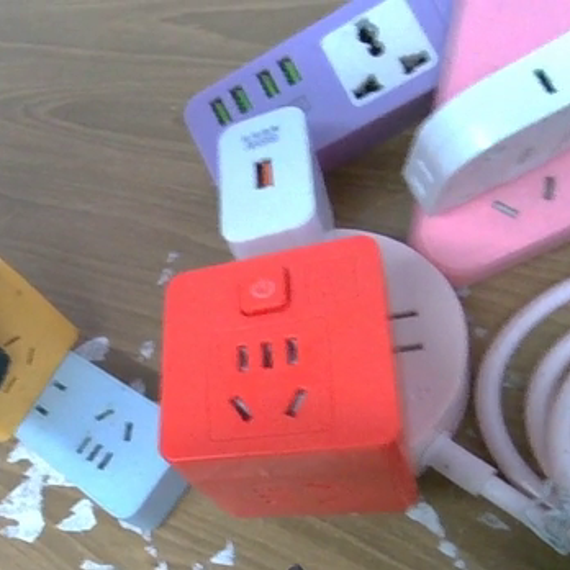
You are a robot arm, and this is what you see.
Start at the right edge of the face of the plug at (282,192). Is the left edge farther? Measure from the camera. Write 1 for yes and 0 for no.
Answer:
1
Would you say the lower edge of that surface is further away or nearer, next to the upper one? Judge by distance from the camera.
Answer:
Nearer.
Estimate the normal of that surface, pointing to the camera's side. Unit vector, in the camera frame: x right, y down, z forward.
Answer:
[-0.23, -0.53, -0.81]
